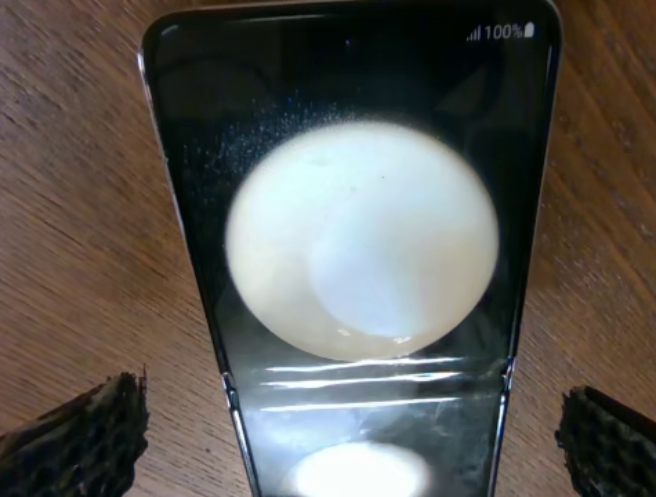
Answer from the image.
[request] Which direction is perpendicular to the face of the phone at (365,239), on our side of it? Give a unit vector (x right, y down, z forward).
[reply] [-0.04, 0.46, -0.89]
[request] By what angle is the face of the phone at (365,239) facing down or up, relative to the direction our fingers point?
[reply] 1° down
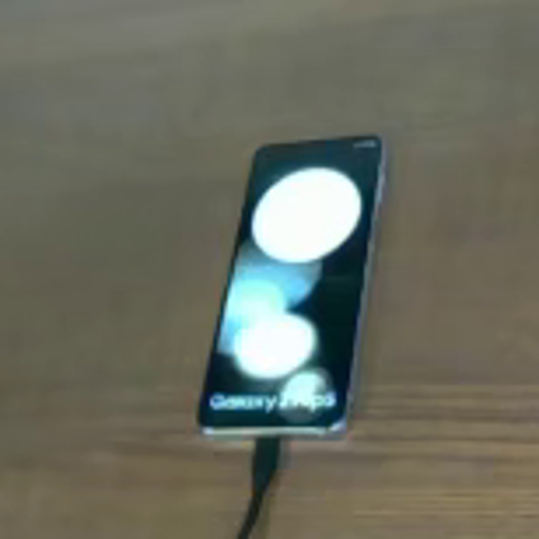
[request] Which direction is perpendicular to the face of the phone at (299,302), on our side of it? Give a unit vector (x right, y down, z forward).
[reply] [-0.33, -0.55, -0.77]
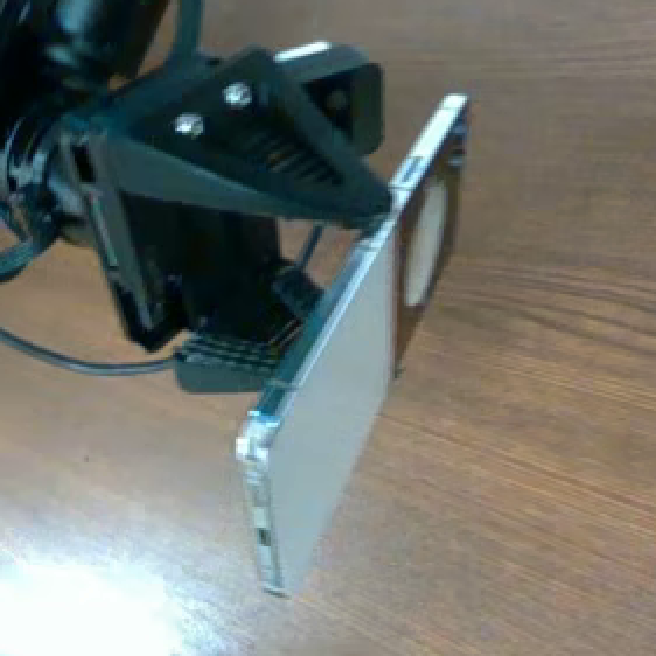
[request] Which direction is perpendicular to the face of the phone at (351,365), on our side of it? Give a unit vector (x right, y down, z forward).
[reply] [0.92, 0.24, -0.32]
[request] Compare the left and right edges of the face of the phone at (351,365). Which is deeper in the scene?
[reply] the right edge
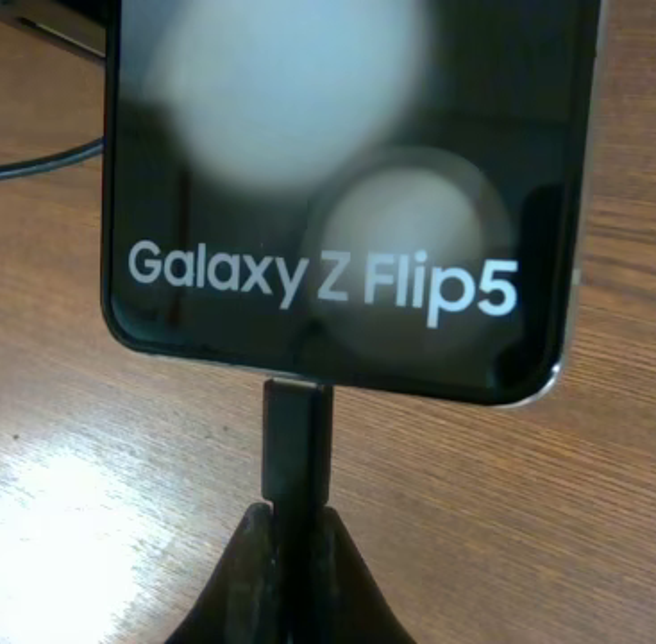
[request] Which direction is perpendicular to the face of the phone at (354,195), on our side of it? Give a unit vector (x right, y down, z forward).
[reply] [-0.35, 0.05, -0.94]
